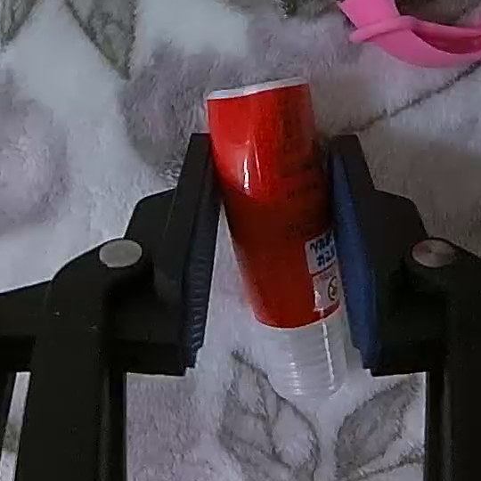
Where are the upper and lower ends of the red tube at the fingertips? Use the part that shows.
[258, 84] and [299, 328]
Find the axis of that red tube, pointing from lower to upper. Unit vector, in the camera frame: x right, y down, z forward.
[-0.16, -0.94, -0.29]
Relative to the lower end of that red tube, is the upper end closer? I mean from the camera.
Yes
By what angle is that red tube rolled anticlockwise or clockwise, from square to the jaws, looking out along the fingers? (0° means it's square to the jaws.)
10 degrees anticlockwise
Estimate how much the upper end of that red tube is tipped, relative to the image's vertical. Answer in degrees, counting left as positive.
9
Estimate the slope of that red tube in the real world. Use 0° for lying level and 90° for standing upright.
5 degrees
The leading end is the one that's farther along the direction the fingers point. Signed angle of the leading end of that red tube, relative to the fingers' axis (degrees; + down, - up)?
-68
